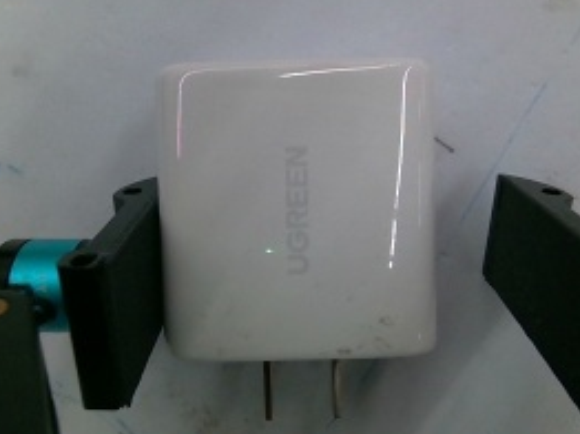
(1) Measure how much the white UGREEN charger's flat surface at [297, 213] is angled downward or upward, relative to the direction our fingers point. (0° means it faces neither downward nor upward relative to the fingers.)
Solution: up by 16 degrees
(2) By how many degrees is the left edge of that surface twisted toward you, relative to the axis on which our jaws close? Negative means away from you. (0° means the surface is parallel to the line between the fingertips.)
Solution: -2
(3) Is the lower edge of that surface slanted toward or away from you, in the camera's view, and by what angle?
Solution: away by 3 degrees
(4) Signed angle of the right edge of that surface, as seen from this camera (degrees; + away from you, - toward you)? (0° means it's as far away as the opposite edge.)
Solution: -1
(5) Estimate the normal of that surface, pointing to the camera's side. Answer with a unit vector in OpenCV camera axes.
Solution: x=-0.03, y=0.06, z=-1.00
